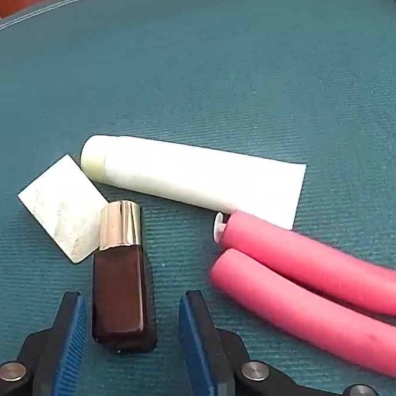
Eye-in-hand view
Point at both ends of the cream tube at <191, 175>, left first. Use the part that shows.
<81, 155> and <299, 198>
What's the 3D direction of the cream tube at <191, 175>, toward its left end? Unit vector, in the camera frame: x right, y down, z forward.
(-0.95, -0.21, 0.25)
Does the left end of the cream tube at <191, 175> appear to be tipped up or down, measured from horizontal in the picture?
up
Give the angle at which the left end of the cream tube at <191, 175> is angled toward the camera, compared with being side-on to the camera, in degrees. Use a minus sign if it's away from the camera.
-18
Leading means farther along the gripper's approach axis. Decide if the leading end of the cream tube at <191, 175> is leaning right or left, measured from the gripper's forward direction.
left
